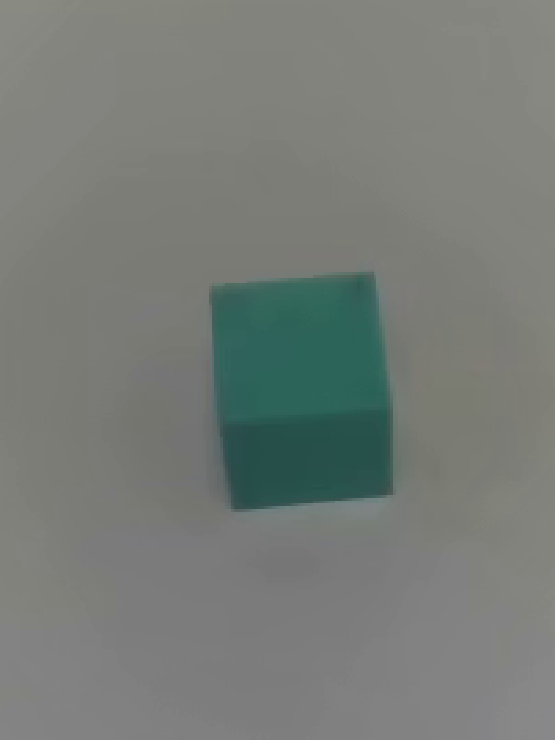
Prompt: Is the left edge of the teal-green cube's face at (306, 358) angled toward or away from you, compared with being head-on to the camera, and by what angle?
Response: away by 4°

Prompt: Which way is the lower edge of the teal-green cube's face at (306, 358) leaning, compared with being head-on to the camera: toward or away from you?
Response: toward

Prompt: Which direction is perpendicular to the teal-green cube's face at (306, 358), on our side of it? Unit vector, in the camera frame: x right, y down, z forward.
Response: [-0.07, -0.57, -0.82]

